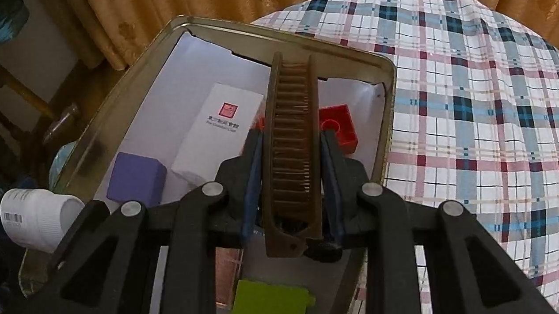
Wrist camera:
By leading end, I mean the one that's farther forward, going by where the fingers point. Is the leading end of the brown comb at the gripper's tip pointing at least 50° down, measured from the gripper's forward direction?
no
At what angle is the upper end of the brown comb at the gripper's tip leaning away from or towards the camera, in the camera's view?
away by 17°
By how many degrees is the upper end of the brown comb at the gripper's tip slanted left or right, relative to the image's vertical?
0°
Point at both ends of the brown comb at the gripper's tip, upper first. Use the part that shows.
(293, 52) and (292, 257)
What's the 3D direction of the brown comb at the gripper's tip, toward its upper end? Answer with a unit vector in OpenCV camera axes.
(0.02, -0.97, 0.25)
